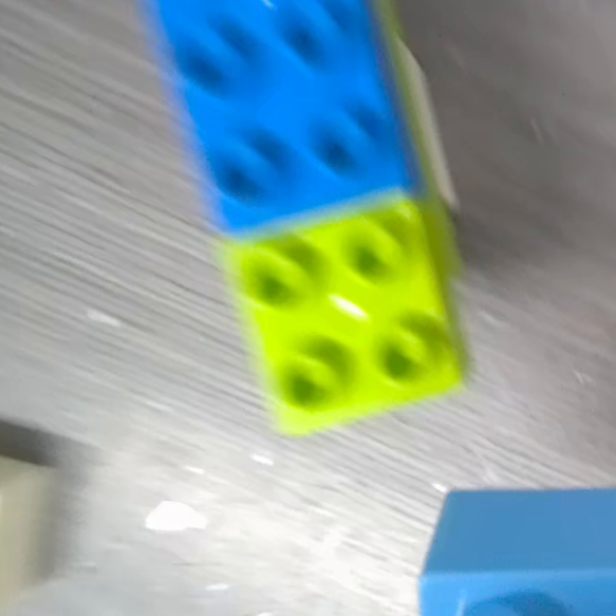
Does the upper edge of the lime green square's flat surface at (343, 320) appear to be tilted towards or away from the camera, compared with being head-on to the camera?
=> Towards.
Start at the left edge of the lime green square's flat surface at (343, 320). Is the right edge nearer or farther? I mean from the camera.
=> Nearer.
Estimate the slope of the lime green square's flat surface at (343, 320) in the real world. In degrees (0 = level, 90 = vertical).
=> 8 degrees.
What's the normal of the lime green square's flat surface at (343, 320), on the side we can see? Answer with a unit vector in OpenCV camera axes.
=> (-0.28, 0.13, -0.95)
